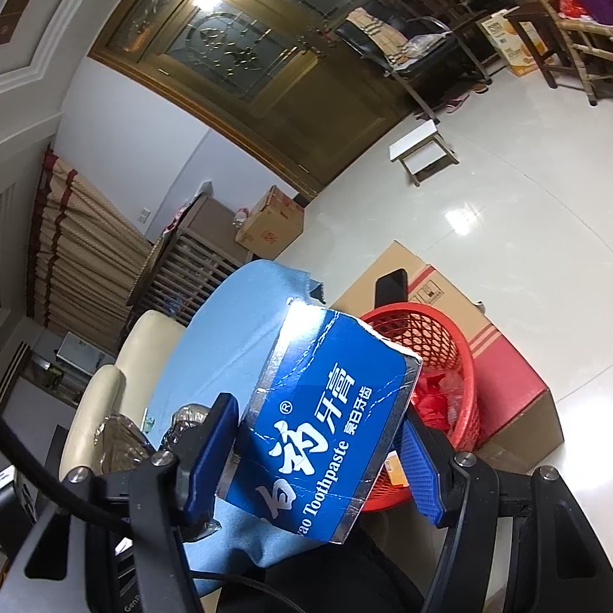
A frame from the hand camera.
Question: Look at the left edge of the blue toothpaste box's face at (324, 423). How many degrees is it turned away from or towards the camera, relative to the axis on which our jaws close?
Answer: 5 degrees away from the camera

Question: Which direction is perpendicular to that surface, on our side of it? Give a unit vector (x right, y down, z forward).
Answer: [-0.09, -0.22, -0.97]

